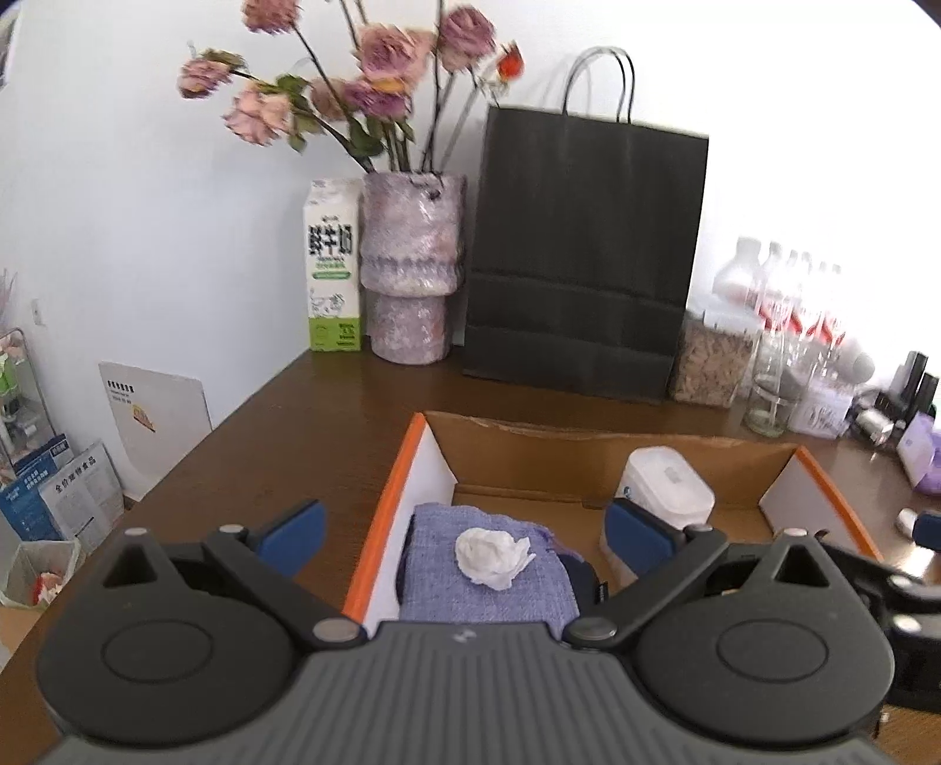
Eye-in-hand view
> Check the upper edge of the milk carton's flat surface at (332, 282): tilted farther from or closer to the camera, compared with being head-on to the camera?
Closer to the camera
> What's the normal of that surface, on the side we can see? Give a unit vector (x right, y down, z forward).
x=0.06, y=0.43, z=-0.90
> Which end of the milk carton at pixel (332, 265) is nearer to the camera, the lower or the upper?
The upper end
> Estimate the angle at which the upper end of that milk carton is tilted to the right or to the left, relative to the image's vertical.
To the left by 1 deg
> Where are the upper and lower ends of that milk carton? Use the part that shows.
(332, 179) and (335, 351)
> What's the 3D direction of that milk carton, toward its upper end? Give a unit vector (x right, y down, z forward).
x=0.07, y=-0.91, z=-0.42
